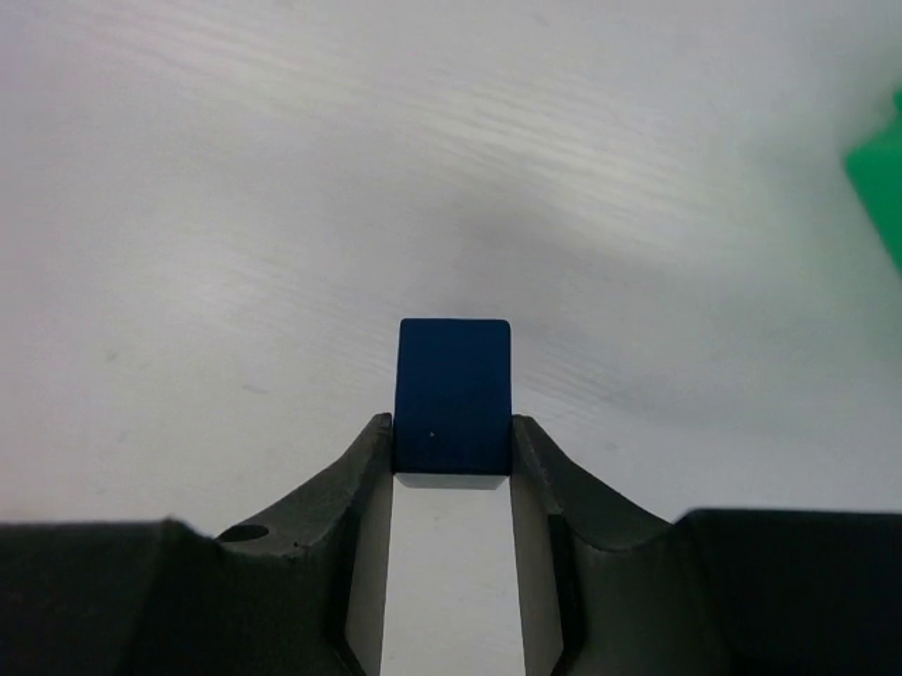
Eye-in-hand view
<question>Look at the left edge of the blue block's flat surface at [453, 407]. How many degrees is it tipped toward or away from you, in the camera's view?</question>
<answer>away from me by 1°</answer>
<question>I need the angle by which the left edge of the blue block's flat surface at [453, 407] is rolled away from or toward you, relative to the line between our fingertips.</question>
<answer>0°</answer>
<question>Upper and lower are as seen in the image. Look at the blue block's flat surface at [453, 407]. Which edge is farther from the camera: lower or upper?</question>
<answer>the upper edge</answer>
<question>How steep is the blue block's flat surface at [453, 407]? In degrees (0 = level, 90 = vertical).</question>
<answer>33°</answer>
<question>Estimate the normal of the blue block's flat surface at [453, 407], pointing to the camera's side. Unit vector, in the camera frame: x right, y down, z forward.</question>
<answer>(-0.02, -0.31, -0.95)</answer>
